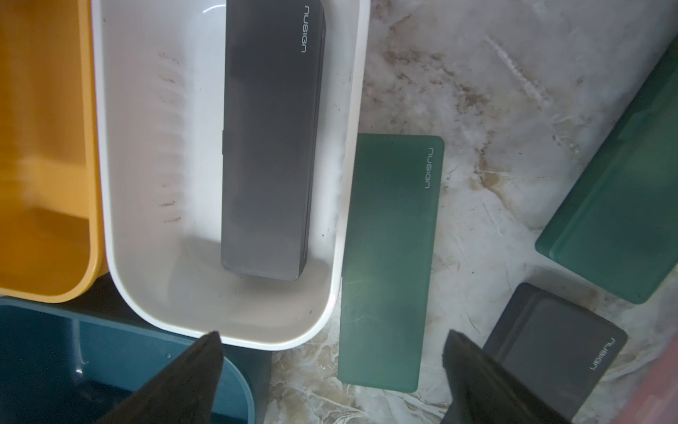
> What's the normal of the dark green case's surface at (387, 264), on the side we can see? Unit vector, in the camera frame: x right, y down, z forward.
[-0.08, 0.17, -0.98]
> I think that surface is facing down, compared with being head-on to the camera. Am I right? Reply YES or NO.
YES
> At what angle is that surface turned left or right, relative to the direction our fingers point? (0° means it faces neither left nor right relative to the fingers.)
6 degrees left
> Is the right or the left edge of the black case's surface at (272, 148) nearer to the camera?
the right edge
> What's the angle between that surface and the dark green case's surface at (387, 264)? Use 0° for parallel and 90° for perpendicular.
0 degrees
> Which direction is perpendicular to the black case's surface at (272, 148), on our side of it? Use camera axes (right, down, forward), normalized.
[-0.09, 0.17, -0.98]
